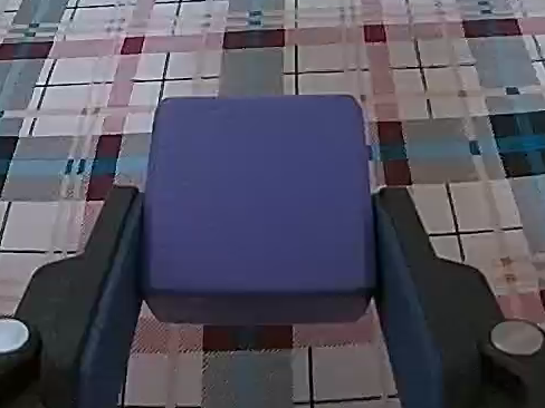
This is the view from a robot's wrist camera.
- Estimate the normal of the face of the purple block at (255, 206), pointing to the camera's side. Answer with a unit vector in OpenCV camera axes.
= x=-0.02, y=-0.44, z=-0.90
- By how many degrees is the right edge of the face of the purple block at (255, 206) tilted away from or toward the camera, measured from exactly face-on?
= toward by 3 degrees
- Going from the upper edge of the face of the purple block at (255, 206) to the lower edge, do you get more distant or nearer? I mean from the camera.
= nearer
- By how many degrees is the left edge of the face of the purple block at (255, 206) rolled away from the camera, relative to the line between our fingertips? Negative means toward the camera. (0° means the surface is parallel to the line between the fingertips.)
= 3
